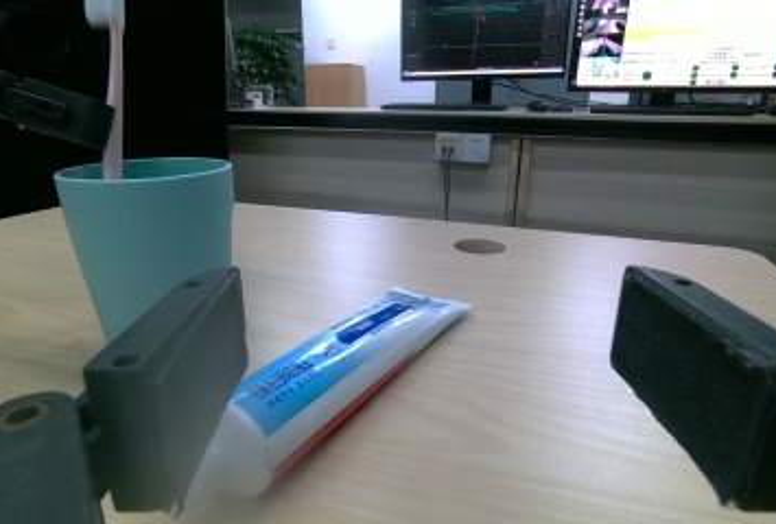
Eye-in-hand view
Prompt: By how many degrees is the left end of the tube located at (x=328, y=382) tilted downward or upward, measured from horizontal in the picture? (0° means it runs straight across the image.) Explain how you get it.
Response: Ends: left (x=184, y=496); right (x=450, y=284)
Result: 39 deg downward.

